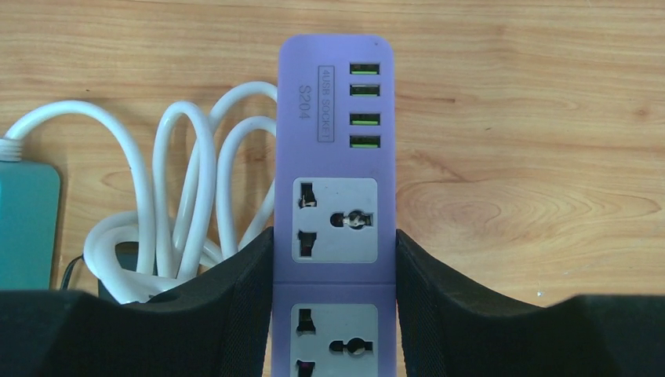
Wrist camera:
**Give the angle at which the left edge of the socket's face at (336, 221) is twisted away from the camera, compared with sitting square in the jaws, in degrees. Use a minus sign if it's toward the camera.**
-1

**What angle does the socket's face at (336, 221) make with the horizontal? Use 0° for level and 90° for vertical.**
5 degrees

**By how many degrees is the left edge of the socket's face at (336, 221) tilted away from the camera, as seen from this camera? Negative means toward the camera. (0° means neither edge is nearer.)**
0

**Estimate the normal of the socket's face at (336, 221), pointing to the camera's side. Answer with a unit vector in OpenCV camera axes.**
(-0.01, 0.00, -1.00)

